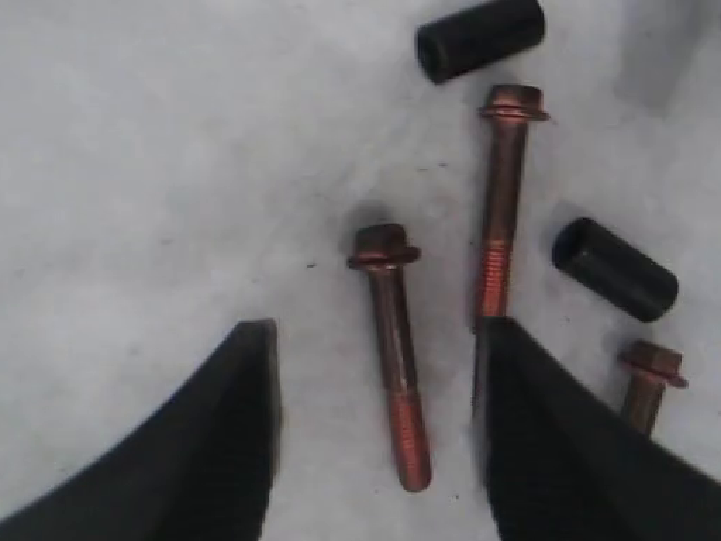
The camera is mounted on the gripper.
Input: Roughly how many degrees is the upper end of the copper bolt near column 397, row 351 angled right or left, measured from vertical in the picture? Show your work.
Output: Ends: upper column 379, row 225; lower column 417, row 491
Result: 8° left
